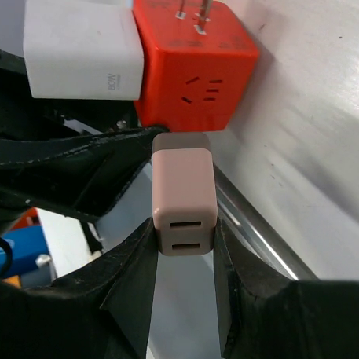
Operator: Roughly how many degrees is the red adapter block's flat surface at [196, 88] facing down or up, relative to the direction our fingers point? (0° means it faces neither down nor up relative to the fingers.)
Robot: down by 9 degrees
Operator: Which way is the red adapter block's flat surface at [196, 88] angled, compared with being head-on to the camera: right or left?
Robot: right
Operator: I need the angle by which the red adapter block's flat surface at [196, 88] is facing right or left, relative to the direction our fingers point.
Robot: right by 21 degrees
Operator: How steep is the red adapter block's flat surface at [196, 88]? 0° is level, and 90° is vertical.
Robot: 82 degrees
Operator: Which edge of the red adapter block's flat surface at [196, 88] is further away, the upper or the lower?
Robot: the lower edge
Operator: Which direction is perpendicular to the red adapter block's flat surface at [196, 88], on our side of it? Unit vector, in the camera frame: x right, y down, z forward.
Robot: (0.31, 0.80, -0.52)
